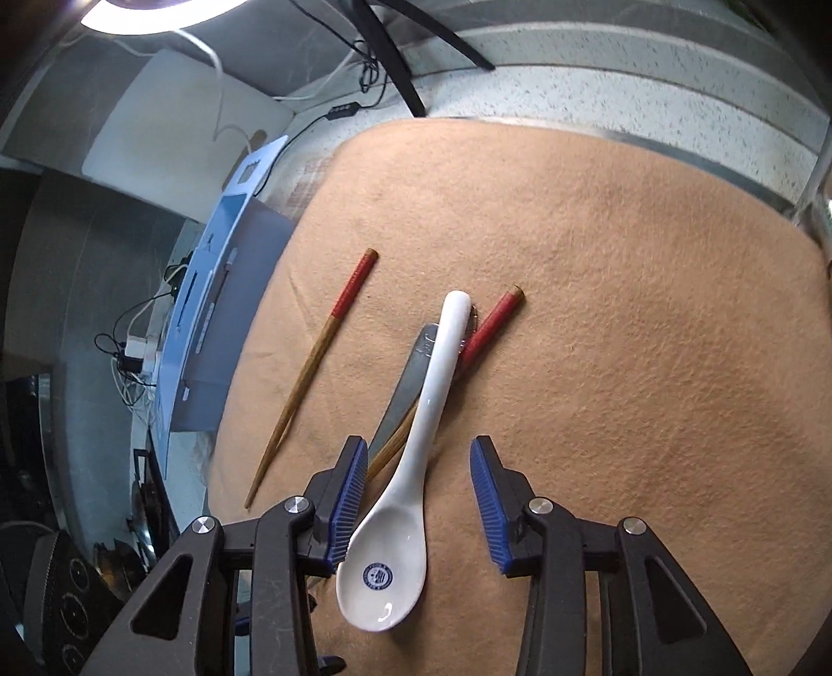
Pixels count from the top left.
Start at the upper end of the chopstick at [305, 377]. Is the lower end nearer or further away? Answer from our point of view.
further away
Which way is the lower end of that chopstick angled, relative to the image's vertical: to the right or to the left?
left
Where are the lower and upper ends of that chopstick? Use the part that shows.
[246, 509] and [375, 250]
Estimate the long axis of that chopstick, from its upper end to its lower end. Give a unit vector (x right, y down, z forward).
(-0.52, 0.85, 0.10)
